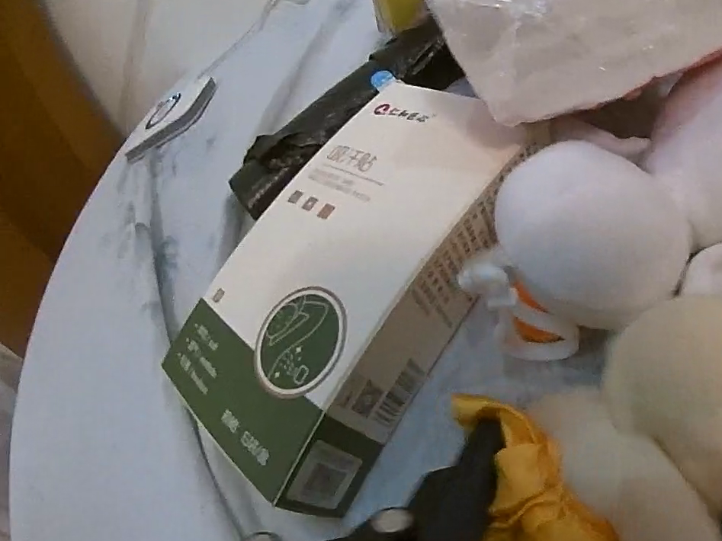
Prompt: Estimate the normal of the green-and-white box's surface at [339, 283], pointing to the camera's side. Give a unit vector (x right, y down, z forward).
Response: (-0.43, -0.53, -0.73)

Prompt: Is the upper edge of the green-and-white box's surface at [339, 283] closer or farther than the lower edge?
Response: Farther.

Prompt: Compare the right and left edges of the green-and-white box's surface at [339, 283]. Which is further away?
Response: Left.

